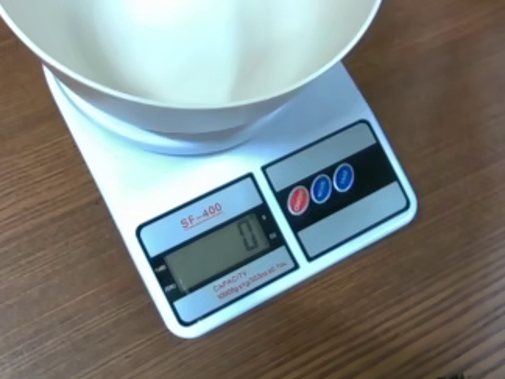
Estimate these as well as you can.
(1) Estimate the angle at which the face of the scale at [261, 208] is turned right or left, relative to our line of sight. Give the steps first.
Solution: Normal (right, down, forward): x=0.21, y=-0.20, z=-0.96
Result: 13 degrees right
